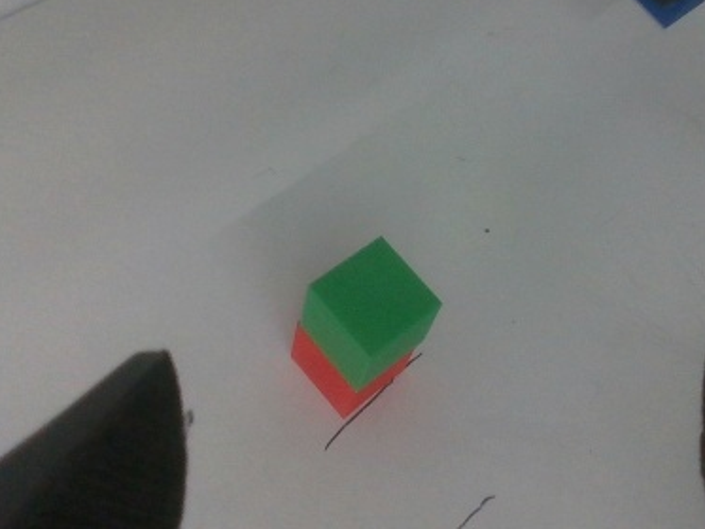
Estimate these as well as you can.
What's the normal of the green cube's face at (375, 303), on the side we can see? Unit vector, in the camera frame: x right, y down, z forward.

x=0.09, y=-0.44, z=-0.89

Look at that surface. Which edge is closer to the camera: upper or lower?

The lower edge.

